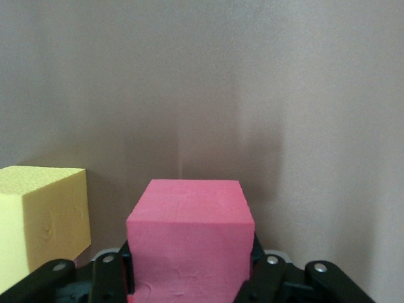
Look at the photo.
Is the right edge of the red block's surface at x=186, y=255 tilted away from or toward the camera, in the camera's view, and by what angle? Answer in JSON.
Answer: {"direction": "toward", "degrees": 4}
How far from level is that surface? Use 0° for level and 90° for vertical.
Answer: 7 deg.
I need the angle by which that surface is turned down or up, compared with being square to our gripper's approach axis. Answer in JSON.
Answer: {"direction": "down", "degrees": 7}
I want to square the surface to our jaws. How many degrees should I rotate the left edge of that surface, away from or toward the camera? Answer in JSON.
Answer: {"turn": "away", "degrees": 2}
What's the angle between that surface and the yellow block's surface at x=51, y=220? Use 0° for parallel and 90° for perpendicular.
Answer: 84 deg.
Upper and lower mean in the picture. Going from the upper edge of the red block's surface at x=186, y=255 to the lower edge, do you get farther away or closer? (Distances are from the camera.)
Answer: Farther away.
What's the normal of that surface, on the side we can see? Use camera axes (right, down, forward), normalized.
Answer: [-0.01, 0.22, -0.98]
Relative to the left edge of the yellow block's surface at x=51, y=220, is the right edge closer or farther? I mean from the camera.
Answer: Farther.
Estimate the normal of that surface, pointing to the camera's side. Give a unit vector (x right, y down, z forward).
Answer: [0.99, 0.01, -0.12]
